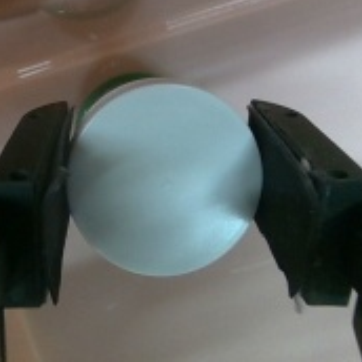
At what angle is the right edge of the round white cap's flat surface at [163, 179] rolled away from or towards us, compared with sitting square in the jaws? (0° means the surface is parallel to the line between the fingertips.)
away by 3°
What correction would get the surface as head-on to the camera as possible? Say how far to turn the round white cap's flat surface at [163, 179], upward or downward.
turn it up by 14°
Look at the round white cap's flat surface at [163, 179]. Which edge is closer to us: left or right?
left
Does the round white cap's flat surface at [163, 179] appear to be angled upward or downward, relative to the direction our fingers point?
up
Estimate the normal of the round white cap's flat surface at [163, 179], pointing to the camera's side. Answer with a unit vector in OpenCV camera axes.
[0.18, 0.25, -0.95]
